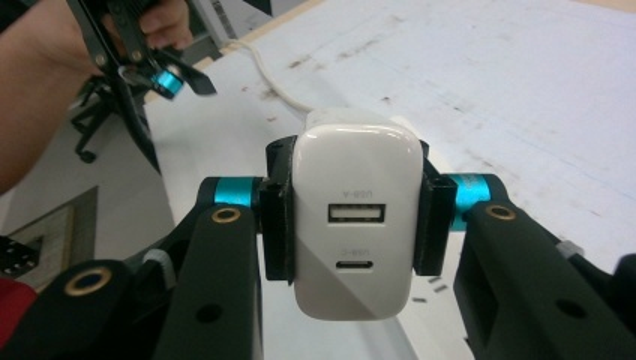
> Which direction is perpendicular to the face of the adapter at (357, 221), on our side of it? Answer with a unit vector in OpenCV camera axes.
x=-0.02, y=0.27, z=-0.96
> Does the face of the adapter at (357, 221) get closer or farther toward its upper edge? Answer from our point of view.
Closer.
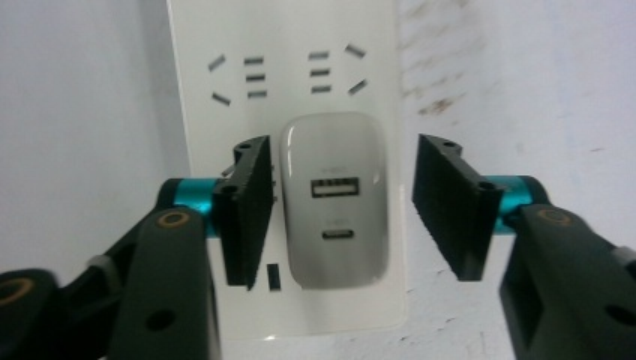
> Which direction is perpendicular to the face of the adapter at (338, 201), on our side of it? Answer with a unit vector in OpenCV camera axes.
x=0.00, y=0.11, z=-0.99
